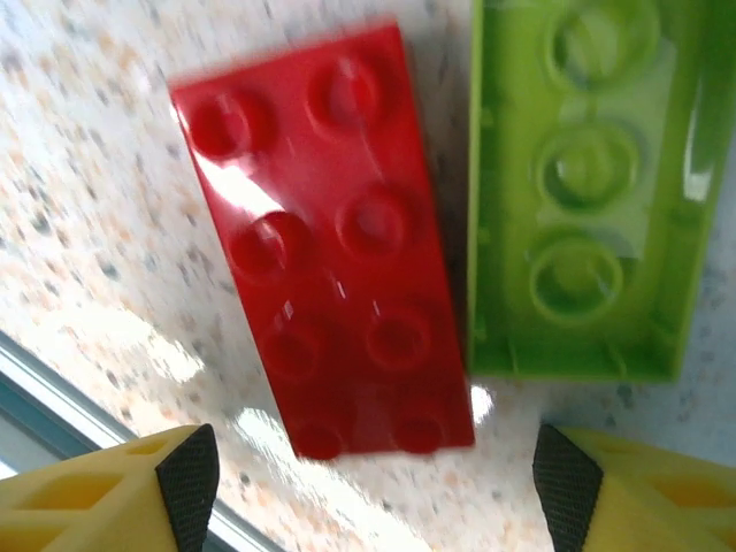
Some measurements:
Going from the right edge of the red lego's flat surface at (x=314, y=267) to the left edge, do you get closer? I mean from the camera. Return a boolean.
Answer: False
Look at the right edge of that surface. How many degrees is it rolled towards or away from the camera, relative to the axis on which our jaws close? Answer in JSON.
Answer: {"direction": "towards", "degrees": 7}
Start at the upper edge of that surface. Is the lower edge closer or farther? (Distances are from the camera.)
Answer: Farther
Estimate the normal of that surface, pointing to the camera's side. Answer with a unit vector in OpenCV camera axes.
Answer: [-0.13, 0.32, -0.94]
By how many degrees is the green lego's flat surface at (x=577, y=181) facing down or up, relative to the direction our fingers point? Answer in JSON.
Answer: {"direction": "up", "degrees": 5}
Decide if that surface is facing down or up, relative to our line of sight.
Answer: Down
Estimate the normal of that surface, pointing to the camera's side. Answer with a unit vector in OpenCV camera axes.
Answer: [-0.12, 0.35, -0.93]
